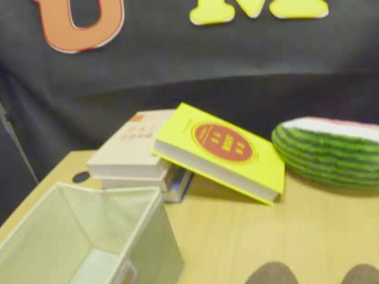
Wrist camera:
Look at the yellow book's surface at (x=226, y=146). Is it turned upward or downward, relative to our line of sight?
Upward
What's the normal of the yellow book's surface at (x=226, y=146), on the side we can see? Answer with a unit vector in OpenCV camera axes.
(0.31, -0.75, -0.59)
